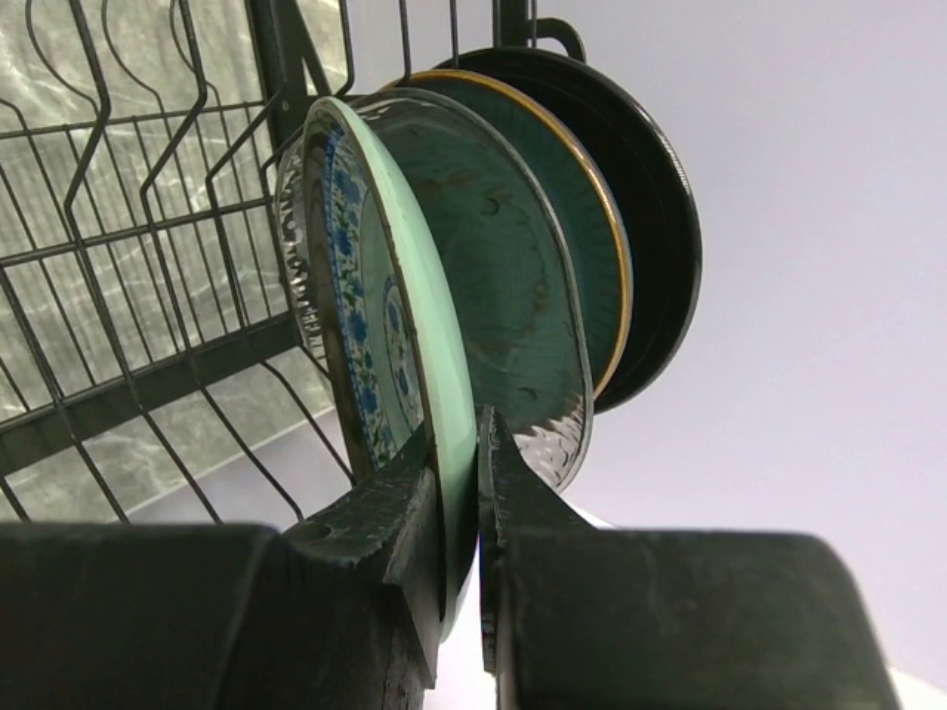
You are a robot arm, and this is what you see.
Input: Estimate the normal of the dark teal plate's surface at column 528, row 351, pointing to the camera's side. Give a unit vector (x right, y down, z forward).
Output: (-0.61, 0.20, -0.76)
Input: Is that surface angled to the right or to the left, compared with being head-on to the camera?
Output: Left.
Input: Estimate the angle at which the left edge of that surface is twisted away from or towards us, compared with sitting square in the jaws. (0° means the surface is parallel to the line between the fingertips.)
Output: Away by 36 degrees.
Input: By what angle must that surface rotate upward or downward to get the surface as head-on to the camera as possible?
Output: Turn it up by 13 degrees.
